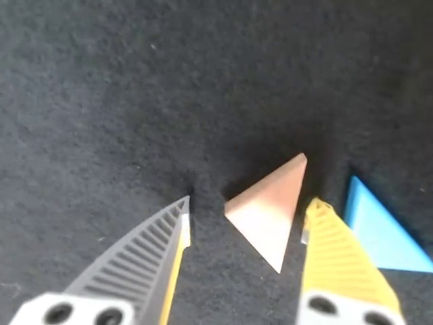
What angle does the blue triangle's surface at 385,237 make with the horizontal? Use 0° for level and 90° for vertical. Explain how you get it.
Normal (right, down, forward): x=-0.03, y=0.38, z=-0.93
Up: x=-0.07, y=0.40, z=-0.91
Result: 3 degrees
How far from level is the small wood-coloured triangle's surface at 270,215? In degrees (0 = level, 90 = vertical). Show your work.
Normal (right, down, forward): x=0.03, y=0.40, z=-0.92
Up: x=-0.07, y=0.40, z=-0.91
Result: 6 degrees
